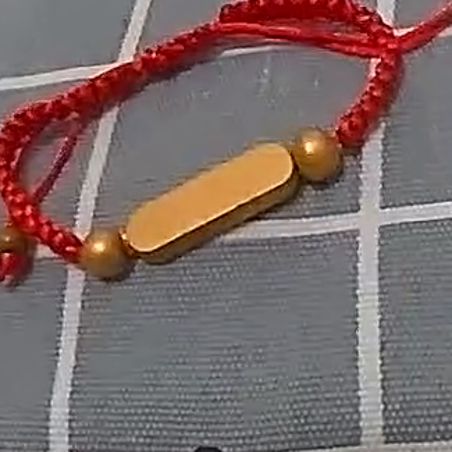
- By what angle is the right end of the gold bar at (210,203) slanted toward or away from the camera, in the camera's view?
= Toward the camera by 4°
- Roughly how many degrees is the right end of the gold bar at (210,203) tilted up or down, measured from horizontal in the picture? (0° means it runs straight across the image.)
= Up by 27°
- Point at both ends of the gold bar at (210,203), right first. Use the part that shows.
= (294,161) and (127,247)
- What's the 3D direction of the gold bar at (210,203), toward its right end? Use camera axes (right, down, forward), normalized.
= (0.89, -0.45, -0.07)
